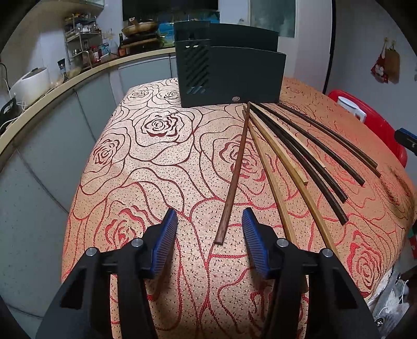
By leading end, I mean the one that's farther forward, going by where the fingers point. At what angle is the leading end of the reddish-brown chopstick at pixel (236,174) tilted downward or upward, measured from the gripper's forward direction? Up by 33°.
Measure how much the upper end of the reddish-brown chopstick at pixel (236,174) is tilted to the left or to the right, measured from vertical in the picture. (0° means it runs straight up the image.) Right by 13°.
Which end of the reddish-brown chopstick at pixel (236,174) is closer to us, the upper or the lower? Lower.
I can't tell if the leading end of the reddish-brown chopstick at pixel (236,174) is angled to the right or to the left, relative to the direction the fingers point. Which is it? Right.
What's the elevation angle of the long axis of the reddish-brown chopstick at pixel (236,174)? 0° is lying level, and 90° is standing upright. 1°.
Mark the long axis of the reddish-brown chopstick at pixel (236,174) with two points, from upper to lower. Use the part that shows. (249,103) and (218,244)
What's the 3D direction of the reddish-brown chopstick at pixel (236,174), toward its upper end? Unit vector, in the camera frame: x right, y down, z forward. (0.27, -0.70, 0.66)
